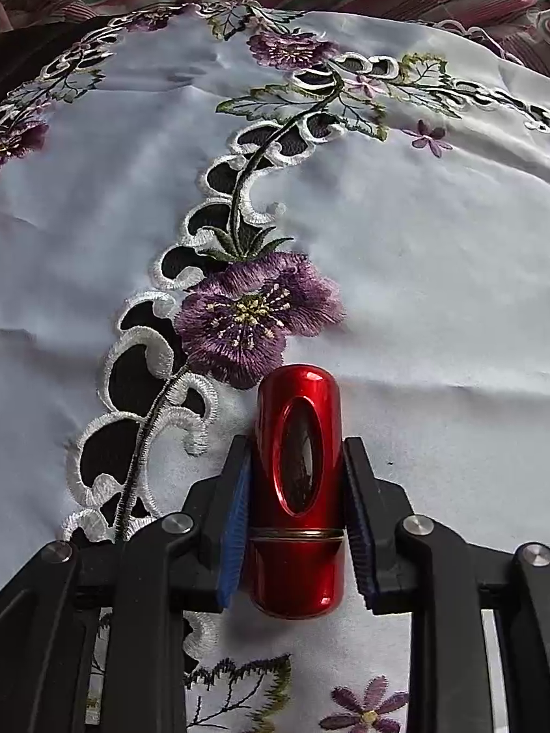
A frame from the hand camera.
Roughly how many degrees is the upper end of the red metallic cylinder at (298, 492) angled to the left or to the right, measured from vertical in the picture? 2° right
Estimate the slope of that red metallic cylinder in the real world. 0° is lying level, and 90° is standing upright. 6°
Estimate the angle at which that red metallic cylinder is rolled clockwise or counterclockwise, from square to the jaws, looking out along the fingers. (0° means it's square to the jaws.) 2° CW
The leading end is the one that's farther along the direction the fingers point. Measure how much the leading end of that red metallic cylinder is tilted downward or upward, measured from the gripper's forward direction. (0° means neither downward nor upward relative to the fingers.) 57° up
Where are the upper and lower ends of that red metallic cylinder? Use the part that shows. (302, 365) and (293, 619)
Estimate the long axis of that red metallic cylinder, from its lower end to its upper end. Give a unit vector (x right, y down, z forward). [0.05, -0.97, 0.25]
